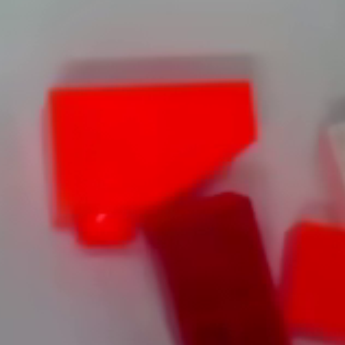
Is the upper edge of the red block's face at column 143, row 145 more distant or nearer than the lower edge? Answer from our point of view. more distant
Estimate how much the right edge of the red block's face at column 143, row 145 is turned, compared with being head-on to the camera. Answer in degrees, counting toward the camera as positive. -9
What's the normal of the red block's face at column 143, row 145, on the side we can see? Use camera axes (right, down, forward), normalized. (0.18, -0.18, -0.97)
